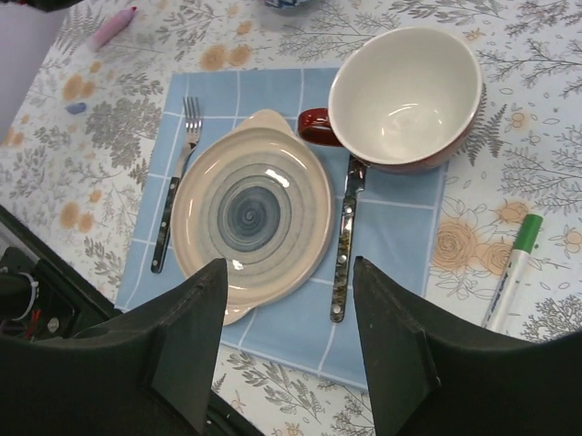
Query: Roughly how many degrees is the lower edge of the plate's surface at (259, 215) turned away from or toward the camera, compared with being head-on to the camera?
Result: toward the camera by 14 deg
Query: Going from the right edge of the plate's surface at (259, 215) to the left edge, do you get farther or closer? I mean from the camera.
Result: farther
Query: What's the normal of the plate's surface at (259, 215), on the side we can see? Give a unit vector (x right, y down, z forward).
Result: x=-0.41, y=-0.20, z=-0.89
